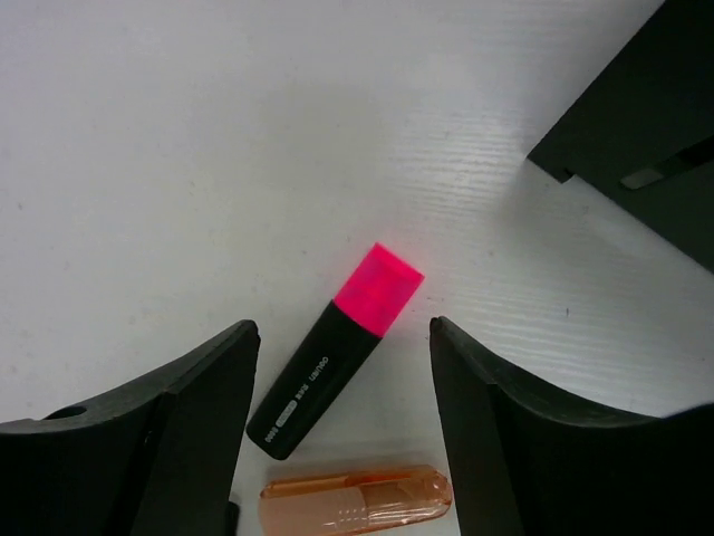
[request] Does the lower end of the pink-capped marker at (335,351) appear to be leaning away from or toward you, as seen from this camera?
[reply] away
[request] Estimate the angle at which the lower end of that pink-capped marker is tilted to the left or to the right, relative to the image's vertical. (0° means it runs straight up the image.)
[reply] left by 34°
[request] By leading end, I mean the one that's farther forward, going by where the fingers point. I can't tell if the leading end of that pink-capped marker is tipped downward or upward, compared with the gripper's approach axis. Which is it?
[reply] up
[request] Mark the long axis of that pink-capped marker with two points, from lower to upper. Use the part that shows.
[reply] (266,452) and (398,257)
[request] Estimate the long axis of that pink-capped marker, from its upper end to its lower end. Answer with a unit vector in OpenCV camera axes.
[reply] (-0.55, 0.83, 0.11)
